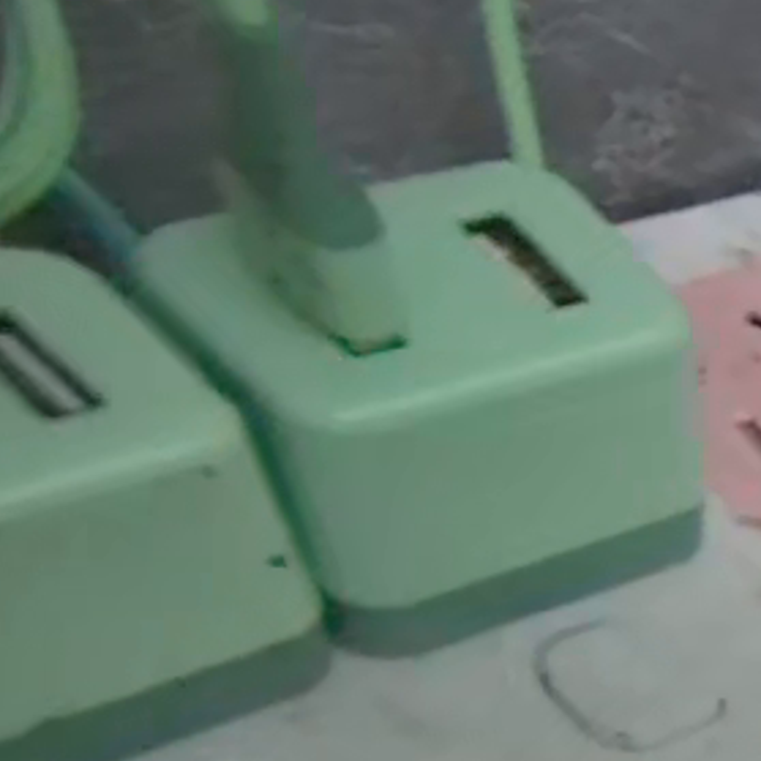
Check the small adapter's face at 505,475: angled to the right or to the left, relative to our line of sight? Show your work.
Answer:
Normal (right, down, forward): x=0.48, y=0.67, z=-0.56
Result: Right.
